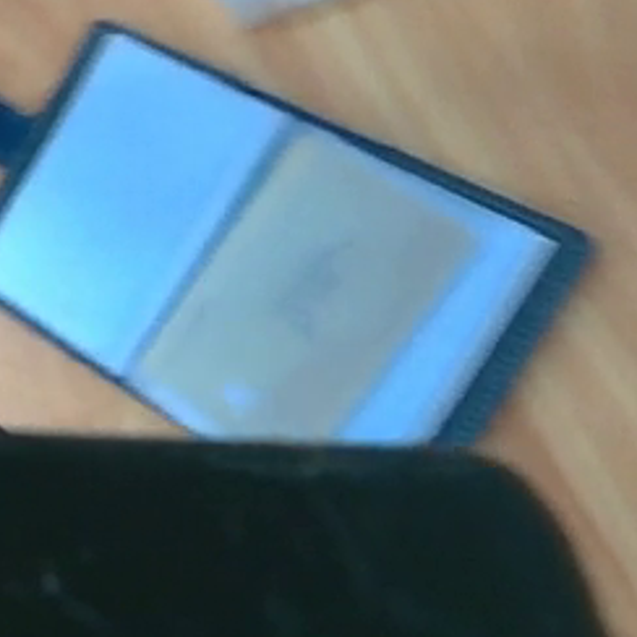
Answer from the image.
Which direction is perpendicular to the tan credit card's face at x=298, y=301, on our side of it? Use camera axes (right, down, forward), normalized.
[-0.10, -0.12, -0.99]
